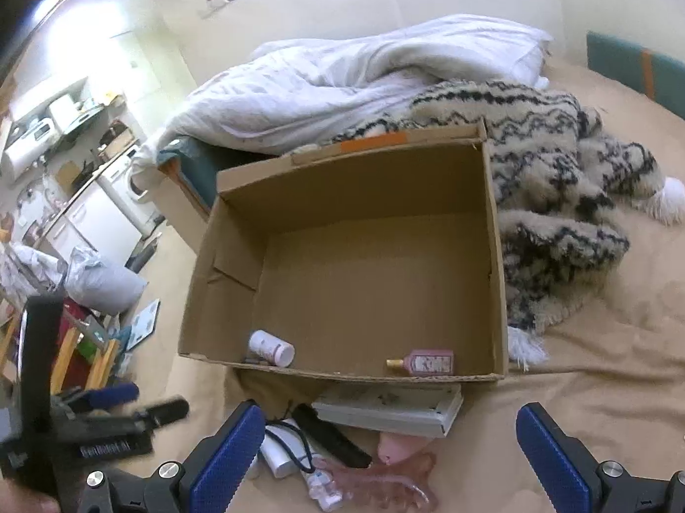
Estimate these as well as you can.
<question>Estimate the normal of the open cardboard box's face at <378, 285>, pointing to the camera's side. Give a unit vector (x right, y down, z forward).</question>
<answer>[-0.41, -0.45, -0.79]</answer>
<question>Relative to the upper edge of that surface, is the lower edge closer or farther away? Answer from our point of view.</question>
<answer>Closer</answer>
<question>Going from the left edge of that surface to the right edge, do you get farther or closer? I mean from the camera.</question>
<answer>Closer</answer>
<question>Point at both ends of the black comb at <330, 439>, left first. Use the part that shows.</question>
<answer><293, 407> and <368, 468></answer>
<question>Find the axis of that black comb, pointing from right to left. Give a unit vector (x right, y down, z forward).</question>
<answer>[-0.70, -0.30, 0.65]</answer>
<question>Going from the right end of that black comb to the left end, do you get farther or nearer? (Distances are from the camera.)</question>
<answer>Farther</answer>
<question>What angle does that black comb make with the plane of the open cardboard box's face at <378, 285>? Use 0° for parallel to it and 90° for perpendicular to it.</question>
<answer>5°</answer>
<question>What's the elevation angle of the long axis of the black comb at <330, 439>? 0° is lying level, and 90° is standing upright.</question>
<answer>2°</answer>
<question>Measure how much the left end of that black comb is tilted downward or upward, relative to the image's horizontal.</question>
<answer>Up by 39°</answer>
